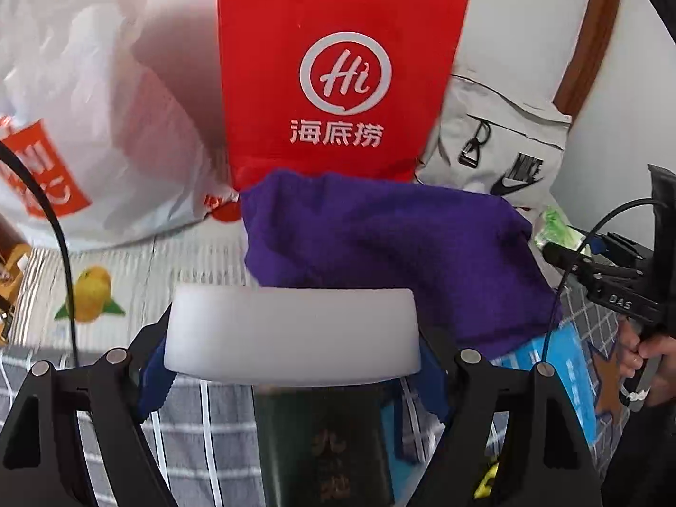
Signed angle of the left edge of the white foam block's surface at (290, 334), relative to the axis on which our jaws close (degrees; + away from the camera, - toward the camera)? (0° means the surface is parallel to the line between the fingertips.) -4
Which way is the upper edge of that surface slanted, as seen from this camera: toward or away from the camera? away from the camera
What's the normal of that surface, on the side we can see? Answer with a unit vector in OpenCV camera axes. [0.22, -0.44, -0.87]
